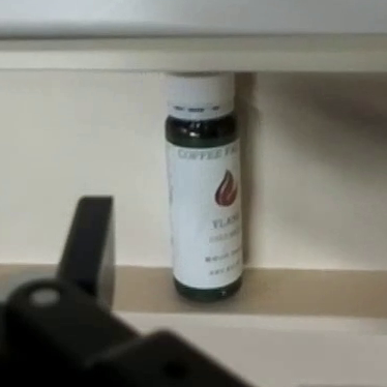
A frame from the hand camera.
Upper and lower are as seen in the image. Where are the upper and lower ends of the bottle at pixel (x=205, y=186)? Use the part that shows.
(x=199, y=73) and (x=210, y=301)
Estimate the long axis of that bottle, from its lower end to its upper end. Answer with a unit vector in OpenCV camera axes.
(-0.05, -0.91, -0.41)
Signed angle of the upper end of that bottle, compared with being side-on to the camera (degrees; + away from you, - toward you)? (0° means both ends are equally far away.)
-24
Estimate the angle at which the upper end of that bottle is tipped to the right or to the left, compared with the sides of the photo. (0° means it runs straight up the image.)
Left by 3 degrees.
